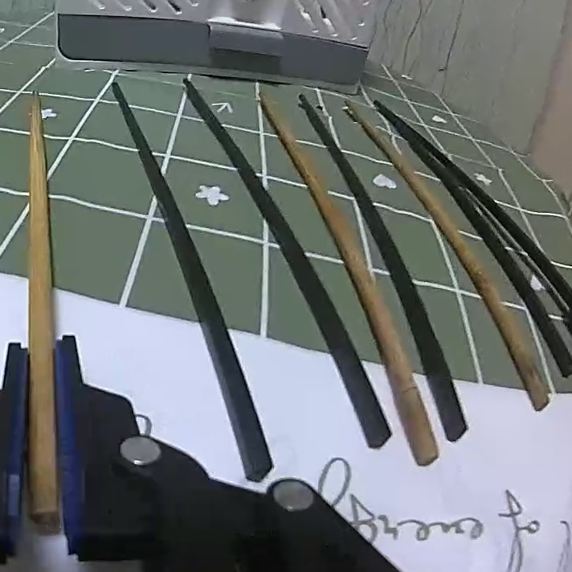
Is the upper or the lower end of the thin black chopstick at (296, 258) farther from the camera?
the upper end
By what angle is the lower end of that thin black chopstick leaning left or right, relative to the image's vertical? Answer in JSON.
{"direction": "right", "degrees": 28}
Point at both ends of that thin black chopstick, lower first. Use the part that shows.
(382, 445) and (185, 81)
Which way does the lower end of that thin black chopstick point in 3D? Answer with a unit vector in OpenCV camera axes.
x=0.37, y=0.72, z=-0.59
